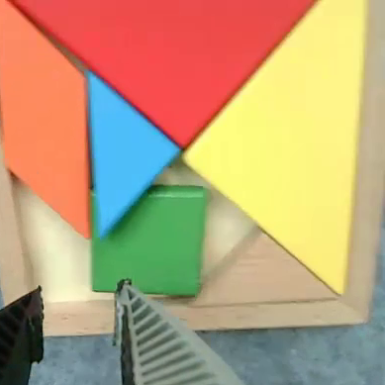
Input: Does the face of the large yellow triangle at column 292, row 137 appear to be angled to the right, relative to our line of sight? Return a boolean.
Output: true
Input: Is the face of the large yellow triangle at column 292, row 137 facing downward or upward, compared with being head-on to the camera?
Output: downward
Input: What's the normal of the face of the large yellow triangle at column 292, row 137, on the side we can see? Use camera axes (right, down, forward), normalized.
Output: (0.19, 0.26, -0.95)
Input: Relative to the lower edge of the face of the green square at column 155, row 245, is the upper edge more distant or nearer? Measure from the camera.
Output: nearer
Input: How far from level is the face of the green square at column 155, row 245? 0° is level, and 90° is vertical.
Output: 0°
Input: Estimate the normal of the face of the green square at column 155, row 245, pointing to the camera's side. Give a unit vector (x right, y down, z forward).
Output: (0.17, 0.27, -0.95)
